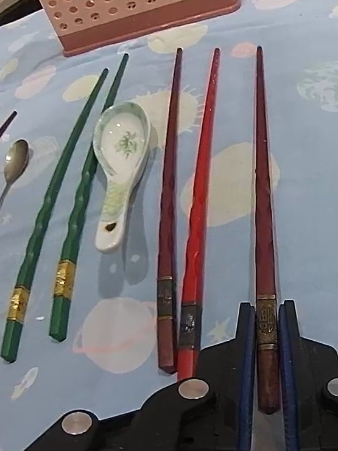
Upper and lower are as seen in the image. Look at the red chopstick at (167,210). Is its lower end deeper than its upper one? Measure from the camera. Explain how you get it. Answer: Ends: lower (168,373); upper (179,48)
Axis, upper to lower (right, down, forward): x=-0.02, y=0.81, z=-0.59
Result: nope
